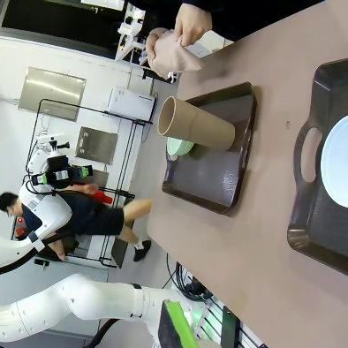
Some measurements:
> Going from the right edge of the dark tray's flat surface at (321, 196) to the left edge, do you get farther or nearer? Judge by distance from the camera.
farther
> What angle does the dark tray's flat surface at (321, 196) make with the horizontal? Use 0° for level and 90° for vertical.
1°
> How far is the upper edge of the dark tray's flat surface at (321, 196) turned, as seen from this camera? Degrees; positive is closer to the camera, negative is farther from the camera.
-17
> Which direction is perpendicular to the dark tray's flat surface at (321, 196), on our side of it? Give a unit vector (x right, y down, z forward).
(-0.90, -0.23, -0.37)
